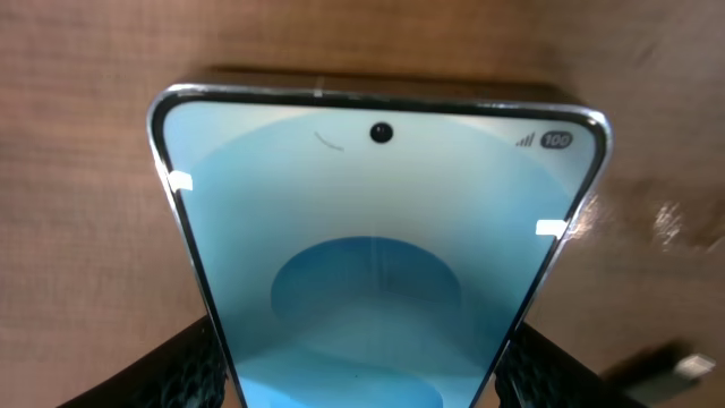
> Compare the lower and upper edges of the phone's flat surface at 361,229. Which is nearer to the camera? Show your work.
Normal (right, down, forward): x=-0.02, y=0.57, z=-0.82
Result: The upper edge.
